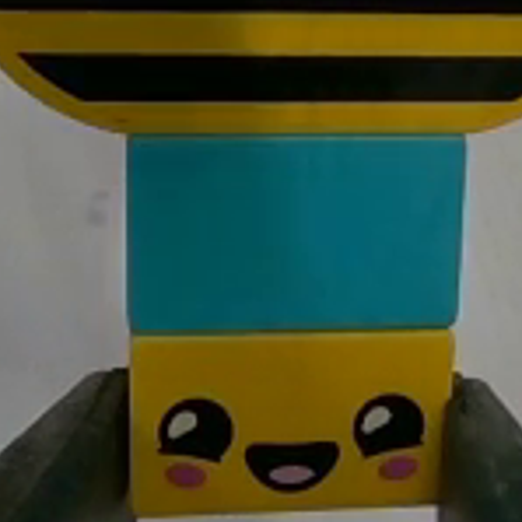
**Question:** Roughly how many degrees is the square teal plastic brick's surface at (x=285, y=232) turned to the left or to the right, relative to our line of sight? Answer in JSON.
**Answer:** {"direction": "right", "degrees": 4}

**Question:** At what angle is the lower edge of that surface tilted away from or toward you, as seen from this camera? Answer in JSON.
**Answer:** {"direction": "away", "degrees": 13}

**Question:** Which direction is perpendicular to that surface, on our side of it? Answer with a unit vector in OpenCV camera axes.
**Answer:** [0.06, 0.24, -0.97]

